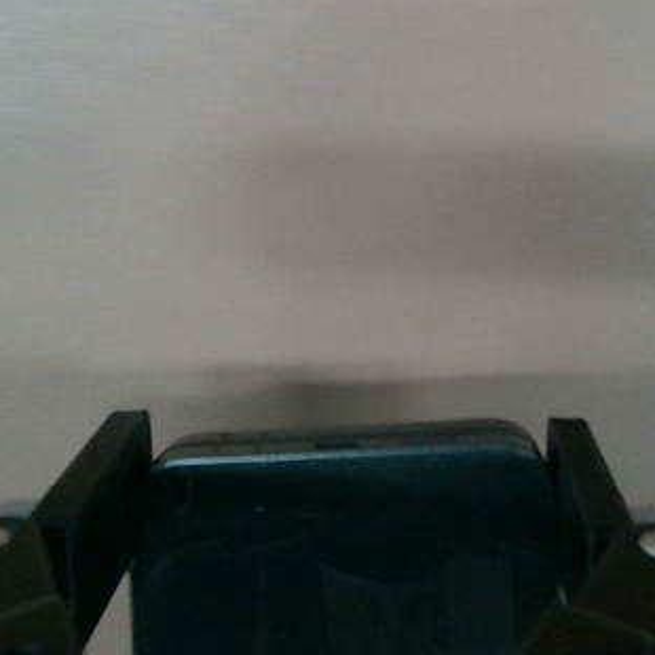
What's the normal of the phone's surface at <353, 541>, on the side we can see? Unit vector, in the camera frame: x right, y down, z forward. [-0.08, 0.13, -0.99]
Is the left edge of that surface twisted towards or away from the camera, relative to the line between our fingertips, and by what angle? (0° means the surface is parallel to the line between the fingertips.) towards the camera by 1 degree
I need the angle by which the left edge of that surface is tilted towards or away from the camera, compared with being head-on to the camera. away from the camera by 3 degrees
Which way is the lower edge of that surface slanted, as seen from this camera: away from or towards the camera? away from the camera
